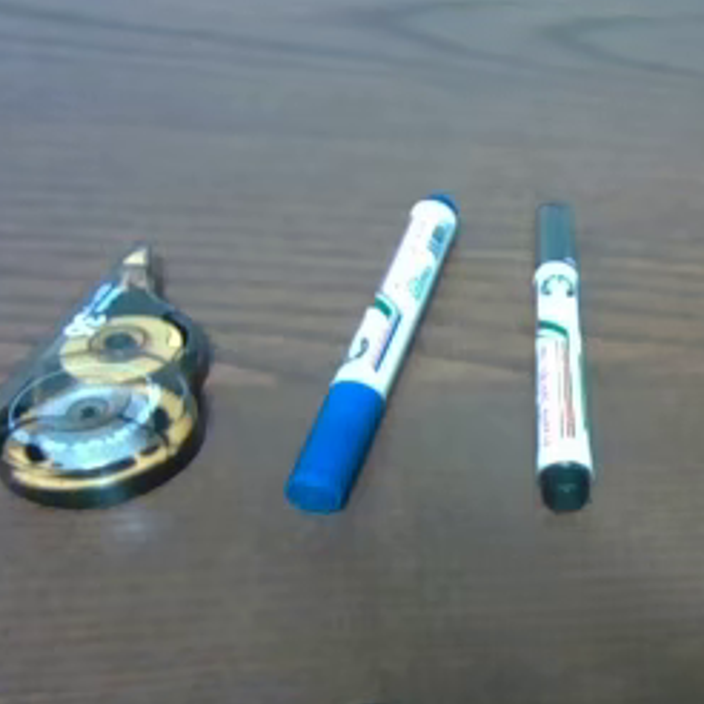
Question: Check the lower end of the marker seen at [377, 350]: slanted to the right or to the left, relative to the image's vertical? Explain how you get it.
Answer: Ends: lower [307, 510]; upper [444, 195]
Result: left

